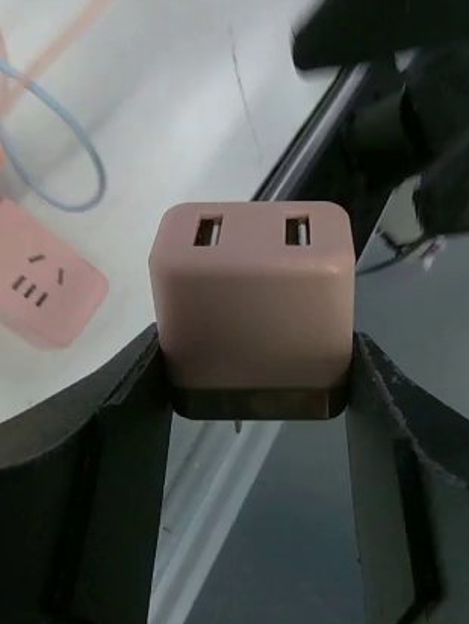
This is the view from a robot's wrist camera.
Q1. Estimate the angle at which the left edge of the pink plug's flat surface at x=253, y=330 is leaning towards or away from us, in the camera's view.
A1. away by 2°

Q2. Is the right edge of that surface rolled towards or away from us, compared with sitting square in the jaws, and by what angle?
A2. away by 2°

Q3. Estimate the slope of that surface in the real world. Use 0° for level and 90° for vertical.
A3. 55°

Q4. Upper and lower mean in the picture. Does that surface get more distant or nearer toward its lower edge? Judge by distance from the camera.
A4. more distant

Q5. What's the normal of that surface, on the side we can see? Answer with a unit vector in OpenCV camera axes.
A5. x=-0.05, y=0.58, z=-0.81

